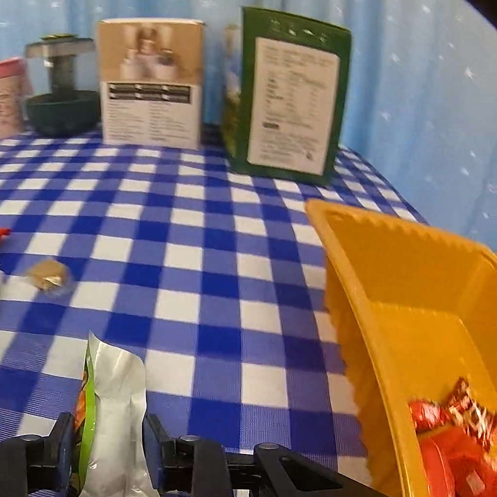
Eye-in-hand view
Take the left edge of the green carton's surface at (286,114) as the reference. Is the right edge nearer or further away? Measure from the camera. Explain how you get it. Normal (right, down, forward): x=0.13, y=0.55, z=-0.83
Result: Further away
